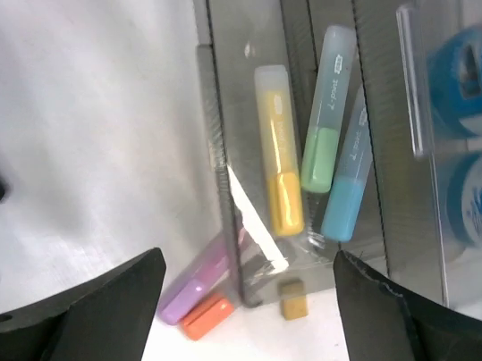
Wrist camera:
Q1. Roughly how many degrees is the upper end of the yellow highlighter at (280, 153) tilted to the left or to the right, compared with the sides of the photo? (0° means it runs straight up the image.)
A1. To the left by 6 deg

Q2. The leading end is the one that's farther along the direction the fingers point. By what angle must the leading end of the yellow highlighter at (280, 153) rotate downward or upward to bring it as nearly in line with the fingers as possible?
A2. Turn it downward by 41 deg

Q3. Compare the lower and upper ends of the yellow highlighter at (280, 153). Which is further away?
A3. The upper end

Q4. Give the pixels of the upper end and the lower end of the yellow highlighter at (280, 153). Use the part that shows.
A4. (270, 65) and (288, 235)

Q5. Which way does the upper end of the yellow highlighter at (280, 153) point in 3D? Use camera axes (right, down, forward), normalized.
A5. [-0.10, -0.99, 0.08]

